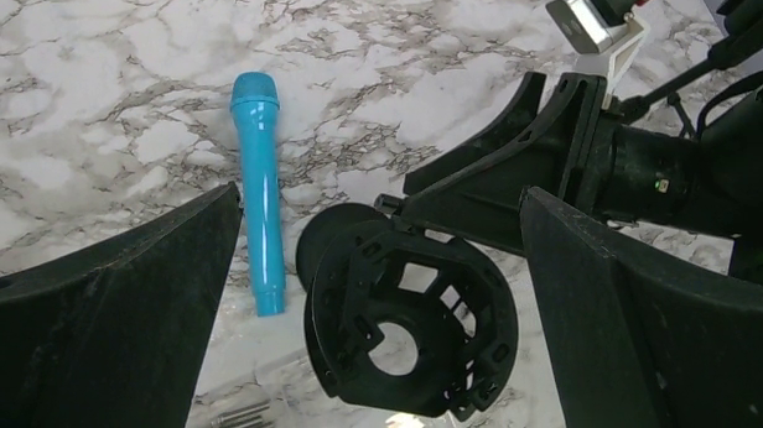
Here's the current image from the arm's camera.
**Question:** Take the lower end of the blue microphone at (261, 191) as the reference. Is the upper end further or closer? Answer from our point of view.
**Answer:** further

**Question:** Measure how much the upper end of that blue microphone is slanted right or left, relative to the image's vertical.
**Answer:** left by 4°

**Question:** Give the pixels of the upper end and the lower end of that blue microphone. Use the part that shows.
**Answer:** (252, 72) and (271, 314)

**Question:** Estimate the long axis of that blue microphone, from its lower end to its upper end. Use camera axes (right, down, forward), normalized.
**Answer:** x=-0.14, y=-0.99, z=0.10

